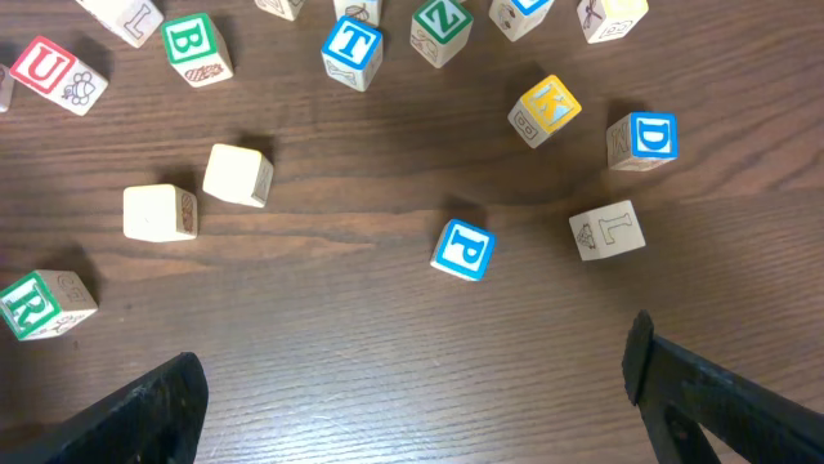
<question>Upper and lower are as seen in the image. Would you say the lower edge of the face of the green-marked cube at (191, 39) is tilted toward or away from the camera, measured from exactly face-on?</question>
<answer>Toward</answer>
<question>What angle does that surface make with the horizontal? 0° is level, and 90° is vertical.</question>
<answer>2 degrees</answer>
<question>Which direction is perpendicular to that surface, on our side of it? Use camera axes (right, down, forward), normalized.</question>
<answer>x=0.06, y=-0.10, z=-0.99</answer>
